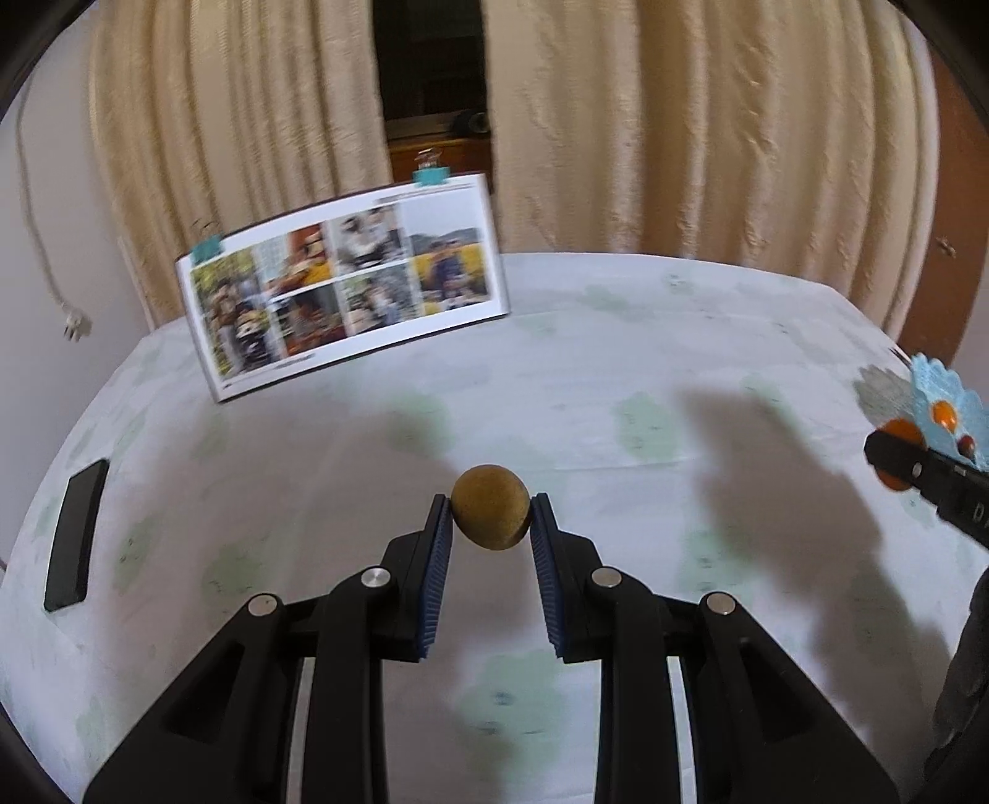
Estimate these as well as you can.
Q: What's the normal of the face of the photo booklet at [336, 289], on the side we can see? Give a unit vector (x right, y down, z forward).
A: (0.35, 0.33, -0.88)
